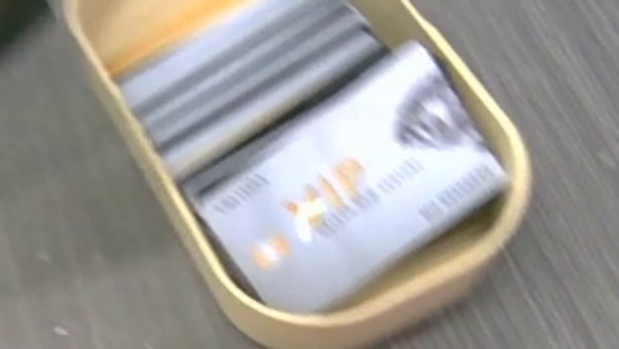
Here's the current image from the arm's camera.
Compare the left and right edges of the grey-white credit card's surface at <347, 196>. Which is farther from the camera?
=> Right
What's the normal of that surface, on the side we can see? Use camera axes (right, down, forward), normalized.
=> (0.27, -0.10, -0.96)
